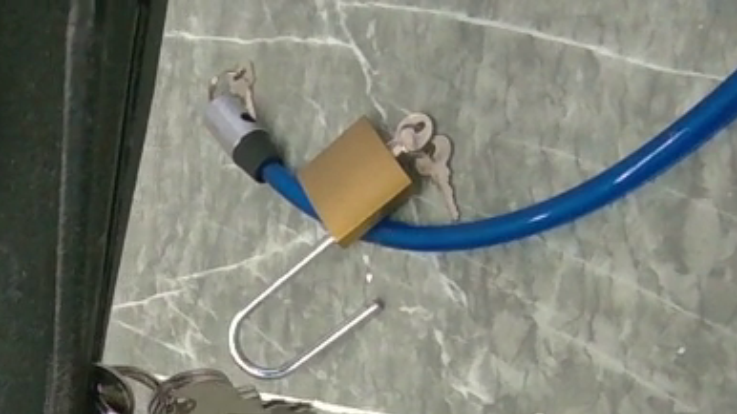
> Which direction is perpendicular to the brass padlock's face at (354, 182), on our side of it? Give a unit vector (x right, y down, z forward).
x=-0.48, y=-0.43, z=-0.77
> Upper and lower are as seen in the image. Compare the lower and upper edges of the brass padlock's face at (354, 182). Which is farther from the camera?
Upper.
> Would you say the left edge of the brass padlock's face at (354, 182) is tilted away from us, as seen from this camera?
Yes.
